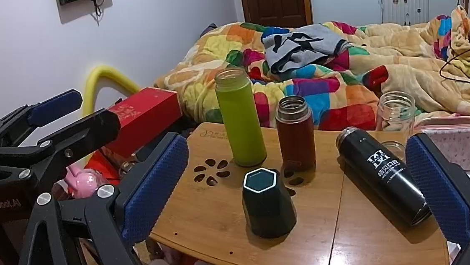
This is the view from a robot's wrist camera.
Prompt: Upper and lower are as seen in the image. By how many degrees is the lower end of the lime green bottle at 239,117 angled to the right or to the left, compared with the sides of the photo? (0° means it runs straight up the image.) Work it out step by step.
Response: Ends: lower 252,166; upper 228,68
Result: 14° right

